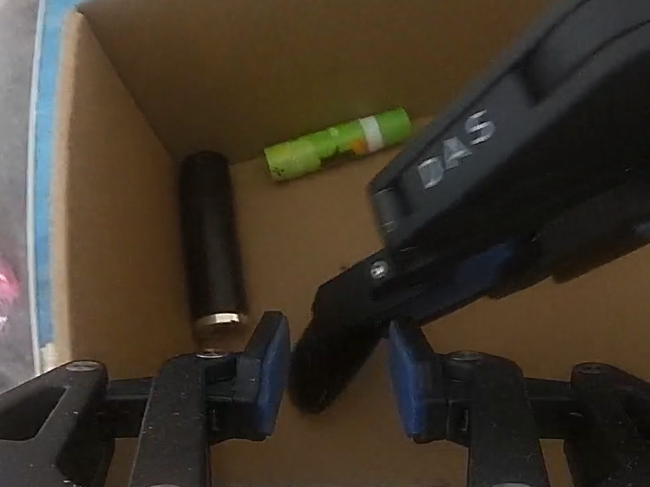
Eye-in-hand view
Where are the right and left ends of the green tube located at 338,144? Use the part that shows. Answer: 411,120 and 266,168
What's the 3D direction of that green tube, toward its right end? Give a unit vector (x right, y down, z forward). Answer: (0.94, -0.33, 0.06)
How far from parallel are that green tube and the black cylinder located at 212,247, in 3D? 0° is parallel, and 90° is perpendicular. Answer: 83°
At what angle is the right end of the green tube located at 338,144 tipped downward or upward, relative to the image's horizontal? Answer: 18° up
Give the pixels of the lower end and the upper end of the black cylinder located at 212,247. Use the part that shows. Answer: 225,343 and 201,151
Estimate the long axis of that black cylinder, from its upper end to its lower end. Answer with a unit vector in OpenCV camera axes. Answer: (0.20, 0.88, -0.43)
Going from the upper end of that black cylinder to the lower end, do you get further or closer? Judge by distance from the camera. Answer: closer
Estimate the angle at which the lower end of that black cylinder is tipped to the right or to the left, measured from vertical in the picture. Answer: 7° right
